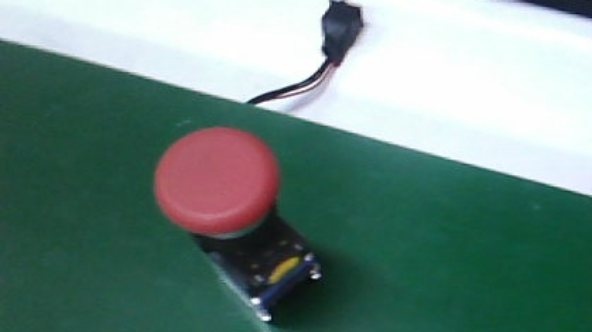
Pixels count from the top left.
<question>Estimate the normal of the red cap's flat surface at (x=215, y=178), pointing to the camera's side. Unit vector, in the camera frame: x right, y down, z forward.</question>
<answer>x=-0.17, y=-0.52, z=-0.84</answer>
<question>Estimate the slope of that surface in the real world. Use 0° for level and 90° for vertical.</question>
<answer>3 degrees</answer>
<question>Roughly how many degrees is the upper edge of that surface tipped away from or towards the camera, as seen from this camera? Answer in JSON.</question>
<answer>{"direction": "away", "degrees": 31}</answer>
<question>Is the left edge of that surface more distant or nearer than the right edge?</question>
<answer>more distant</answer>
